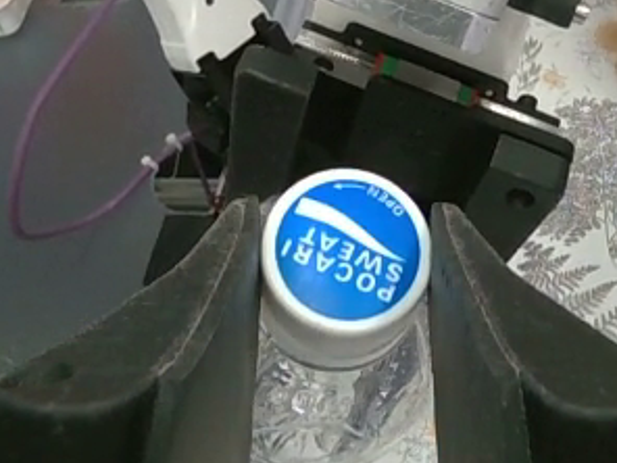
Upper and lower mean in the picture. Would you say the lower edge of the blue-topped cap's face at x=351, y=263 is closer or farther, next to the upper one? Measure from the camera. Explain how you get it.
Normal (right, down, forward): x=0.14, y=-0.34, z=-0.93
Result: Closer

